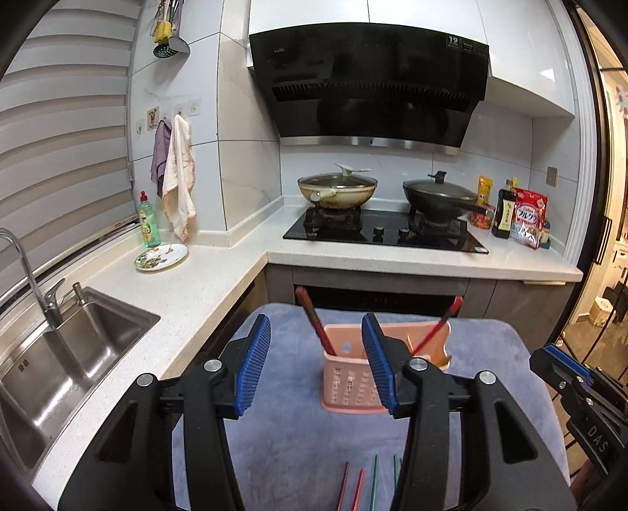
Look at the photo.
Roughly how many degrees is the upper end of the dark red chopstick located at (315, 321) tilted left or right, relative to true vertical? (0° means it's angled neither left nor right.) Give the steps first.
Ends: upper (298, 286); lower (332, 356)
Axis, lower to upper (right, down, forward): x=-0.35, y=-0.85, z=-0.39
Up: x=0.00, y=-0.90, z=-0.43
Result: left by 20°
